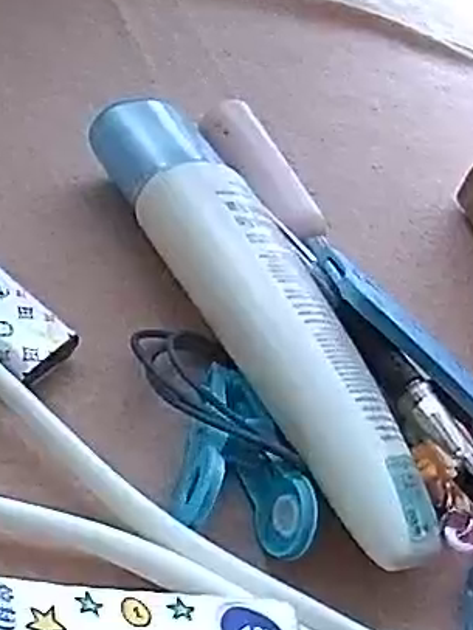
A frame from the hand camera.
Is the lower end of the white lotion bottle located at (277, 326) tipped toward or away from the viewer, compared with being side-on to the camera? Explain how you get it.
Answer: Ends: lower (417, 565); upper (113, 102)
Axis, upper to lower (right, down, forward): (0.51, 0.76, -0.39)
Result: toward
